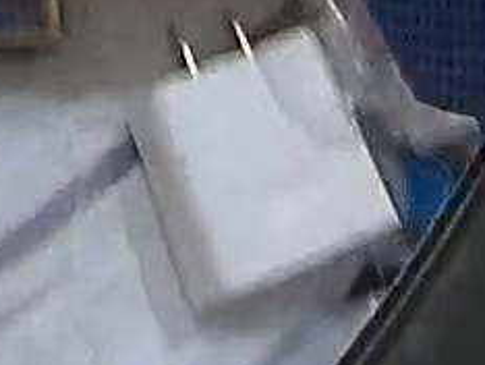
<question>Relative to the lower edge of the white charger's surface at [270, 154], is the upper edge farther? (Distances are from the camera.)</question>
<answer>yes</answer>
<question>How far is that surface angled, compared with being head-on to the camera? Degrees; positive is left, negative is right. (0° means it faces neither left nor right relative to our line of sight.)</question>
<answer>-22</answer>
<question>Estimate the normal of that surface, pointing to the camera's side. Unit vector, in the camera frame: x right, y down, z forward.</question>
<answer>x=0.34, y=-0.23, z=-0.91</answer>
